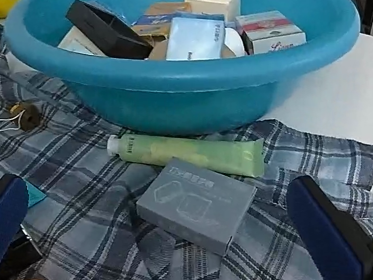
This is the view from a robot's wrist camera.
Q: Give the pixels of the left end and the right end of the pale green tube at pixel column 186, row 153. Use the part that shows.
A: column 107, row 143 and column 265, row 161
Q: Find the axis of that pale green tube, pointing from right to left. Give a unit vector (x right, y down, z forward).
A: x=-0.99, y=-0.11, z=0.09
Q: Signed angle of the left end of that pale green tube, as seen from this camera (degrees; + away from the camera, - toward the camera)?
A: 5
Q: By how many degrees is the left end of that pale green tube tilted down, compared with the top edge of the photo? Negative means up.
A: -6
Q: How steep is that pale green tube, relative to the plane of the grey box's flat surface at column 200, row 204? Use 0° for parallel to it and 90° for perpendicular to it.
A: 2 deg
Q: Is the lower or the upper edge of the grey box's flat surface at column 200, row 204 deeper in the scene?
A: upper
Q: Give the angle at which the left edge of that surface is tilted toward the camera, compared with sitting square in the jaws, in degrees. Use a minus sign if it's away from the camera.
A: -6
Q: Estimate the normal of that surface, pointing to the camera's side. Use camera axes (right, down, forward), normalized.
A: x=-0.03, y=-0.70, z=-0.72
